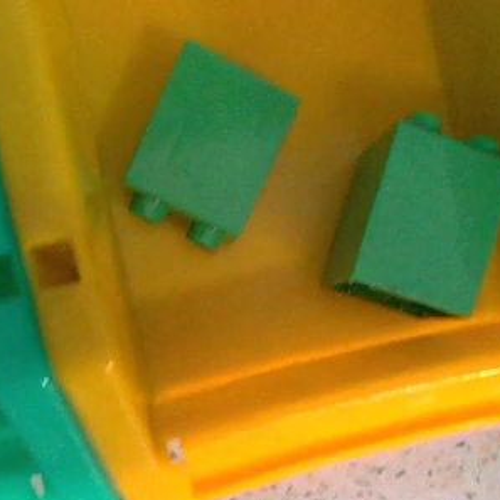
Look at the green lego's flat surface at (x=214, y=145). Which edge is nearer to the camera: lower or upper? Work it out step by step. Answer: Normal (right, down, forward): x=0.14, y=-0.12, z=-0.98
Result: Lower.
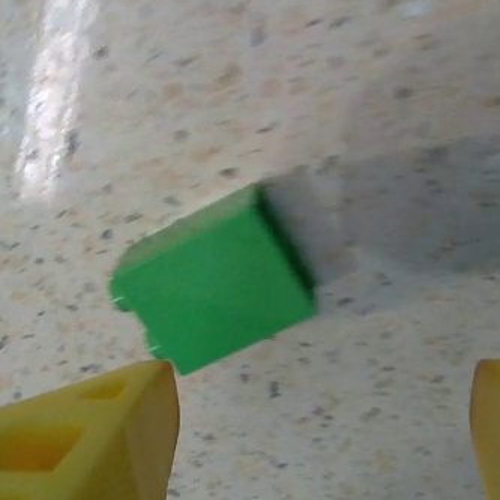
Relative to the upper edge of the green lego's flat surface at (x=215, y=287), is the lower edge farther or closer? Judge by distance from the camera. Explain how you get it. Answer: Normal (right, down, forward): x=-0.07, y=0.44, z=-0.90
Result: Farther.
